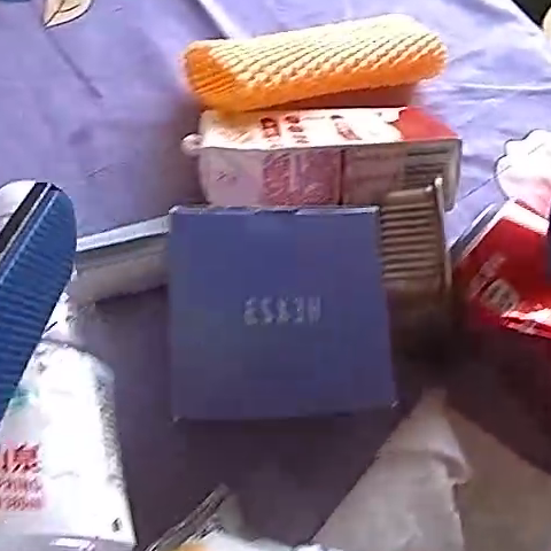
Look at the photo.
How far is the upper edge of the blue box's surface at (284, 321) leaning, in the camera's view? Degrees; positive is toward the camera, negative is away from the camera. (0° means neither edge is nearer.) -6
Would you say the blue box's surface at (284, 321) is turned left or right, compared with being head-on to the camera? Right.
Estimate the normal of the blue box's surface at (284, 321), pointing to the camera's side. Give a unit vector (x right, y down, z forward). [0.16, -0.16, -0.97]
